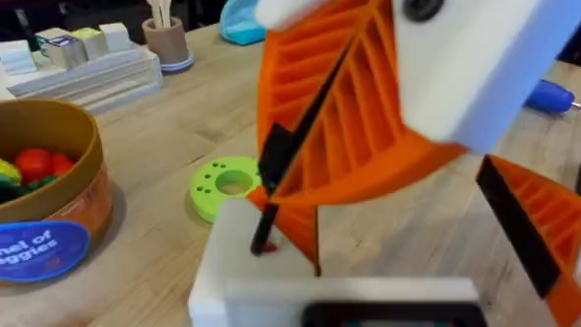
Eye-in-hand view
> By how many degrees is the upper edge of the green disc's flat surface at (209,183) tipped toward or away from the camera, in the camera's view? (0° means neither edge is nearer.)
Away from the camera by 46 deg.
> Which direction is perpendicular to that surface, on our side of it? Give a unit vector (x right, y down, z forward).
[0.05, -0.75, -0.66]
